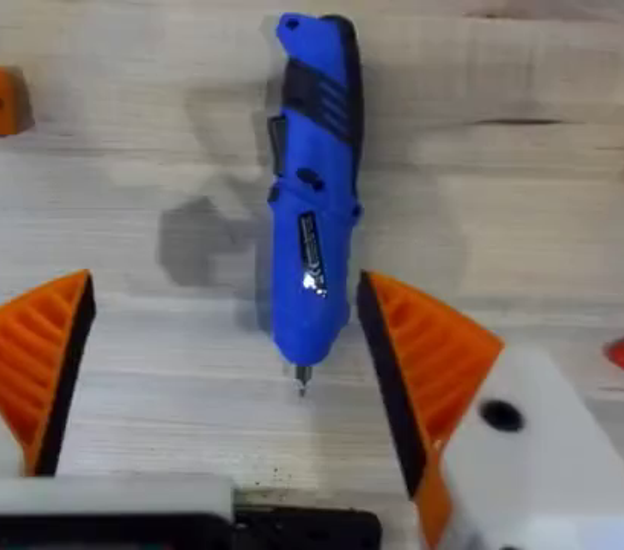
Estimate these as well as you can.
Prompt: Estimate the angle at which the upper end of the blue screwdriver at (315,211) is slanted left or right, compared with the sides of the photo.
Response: 4 degrees right

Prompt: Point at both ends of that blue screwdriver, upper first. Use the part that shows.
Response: (329,13) and (303,395)

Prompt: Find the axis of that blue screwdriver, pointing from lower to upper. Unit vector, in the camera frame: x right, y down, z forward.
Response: x=0.07, y=-0.98, z=-0.19

